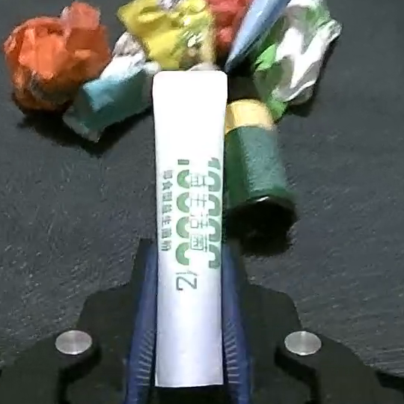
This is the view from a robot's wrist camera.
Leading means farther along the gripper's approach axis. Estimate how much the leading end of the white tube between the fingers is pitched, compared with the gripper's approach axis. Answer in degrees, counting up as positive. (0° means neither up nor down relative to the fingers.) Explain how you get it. Ends: upper <190, 70>; lower <191, 388>
Axis, lower to upper (right, down, forward): [-0.01, -0.96, 0.26]
Fingers: [-0.02, -0.38, 0.93]
Result: 53
